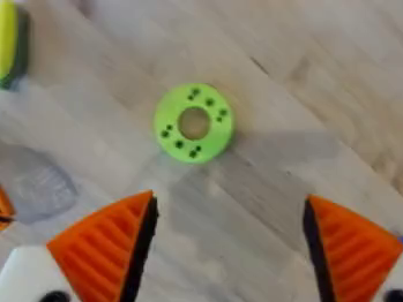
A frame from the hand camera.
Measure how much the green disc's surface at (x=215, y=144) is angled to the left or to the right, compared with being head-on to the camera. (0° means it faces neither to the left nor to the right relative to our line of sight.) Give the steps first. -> Normal (right, down, forward): x=0.02, y=0.02, z=-1.00
Result: 3 degrees right
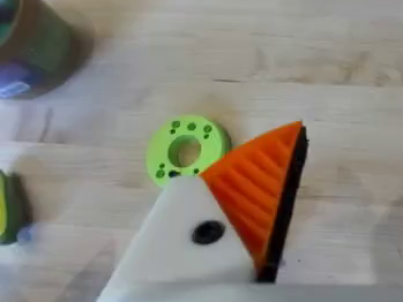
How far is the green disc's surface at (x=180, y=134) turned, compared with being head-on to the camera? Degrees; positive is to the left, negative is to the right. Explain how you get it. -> Normal (right, down, forward): x=-0.44, y=-0.26, z=-0.86
Result: 29
